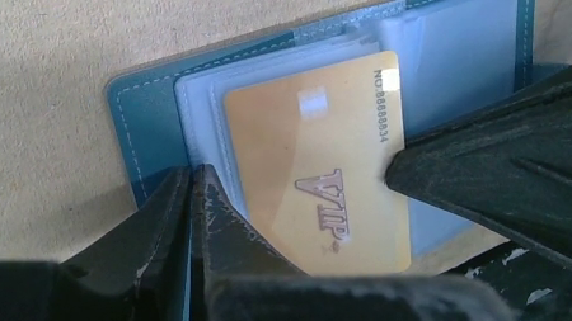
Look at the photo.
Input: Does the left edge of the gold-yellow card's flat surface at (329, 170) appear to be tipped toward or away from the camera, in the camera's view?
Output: toward
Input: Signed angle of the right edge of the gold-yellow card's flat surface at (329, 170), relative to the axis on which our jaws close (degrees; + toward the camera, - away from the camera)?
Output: -13
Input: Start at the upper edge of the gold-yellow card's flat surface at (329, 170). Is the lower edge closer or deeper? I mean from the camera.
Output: deeper
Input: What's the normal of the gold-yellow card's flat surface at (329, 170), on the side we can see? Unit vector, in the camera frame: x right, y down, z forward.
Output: x=0.35, y=0.42, z=-0.84
